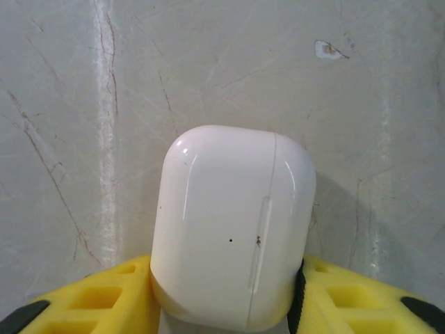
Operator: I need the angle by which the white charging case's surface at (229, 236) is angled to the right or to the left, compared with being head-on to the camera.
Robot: to the left by 1°
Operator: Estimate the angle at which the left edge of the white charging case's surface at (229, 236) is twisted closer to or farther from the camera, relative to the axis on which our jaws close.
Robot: farther from the camera by 2°
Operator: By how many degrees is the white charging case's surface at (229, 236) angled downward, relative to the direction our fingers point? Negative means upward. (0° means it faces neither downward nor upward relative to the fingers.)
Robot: -23
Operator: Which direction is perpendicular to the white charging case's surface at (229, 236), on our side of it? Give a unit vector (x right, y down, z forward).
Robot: (-0.04, 0.05, -1.00)
